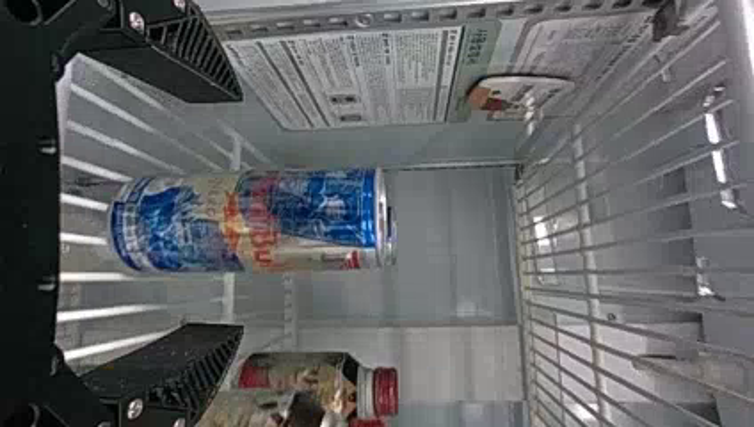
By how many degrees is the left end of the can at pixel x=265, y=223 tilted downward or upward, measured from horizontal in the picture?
0 degrees

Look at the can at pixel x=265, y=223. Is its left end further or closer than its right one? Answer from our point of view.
further

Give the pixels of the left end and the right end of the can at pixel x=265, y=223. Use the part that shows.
x=109, y=224 and x=394, y=223

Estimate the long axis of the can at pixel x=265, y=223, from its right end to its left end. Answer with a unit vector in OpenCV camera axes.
x=-1.00, y=0.01, z=0.08

